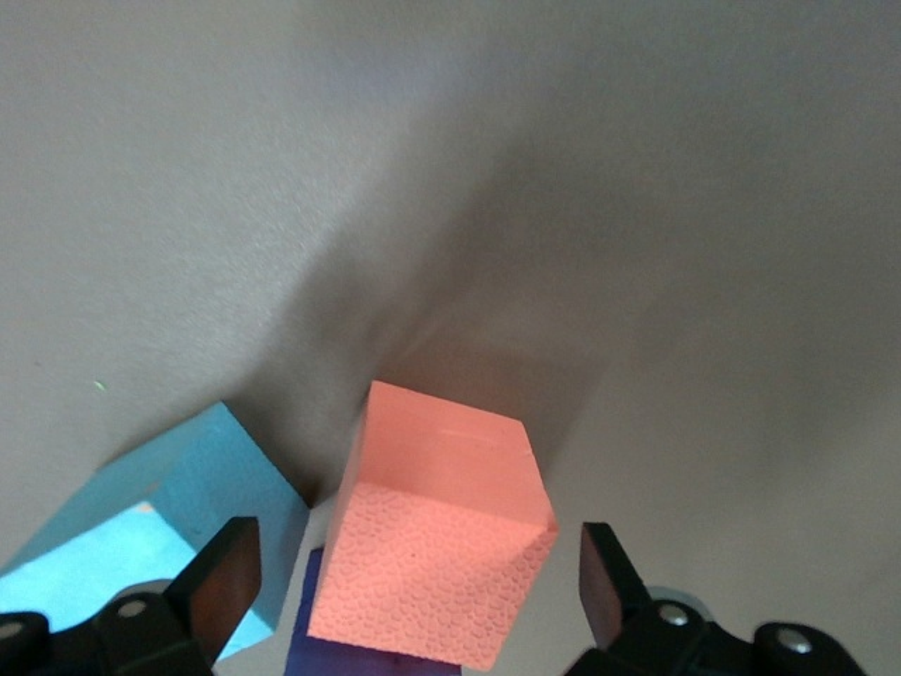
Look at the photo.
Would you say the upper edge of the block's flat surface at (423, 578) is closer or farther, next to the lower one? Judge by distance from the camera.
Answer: closer
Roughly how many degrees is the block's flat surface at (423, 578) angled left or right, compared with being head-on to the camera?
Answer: 0 degrees
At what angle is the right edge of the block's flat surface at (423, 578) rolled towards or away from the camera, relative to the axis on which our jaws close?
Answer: away from the camera by 2 degrees
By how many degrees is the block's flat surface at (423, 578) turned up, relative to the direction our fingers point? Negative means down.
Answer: -15
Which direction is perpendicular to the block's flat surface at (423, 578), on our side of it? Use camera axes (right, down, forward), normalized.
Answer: [0.03, 0.33, -0.94]
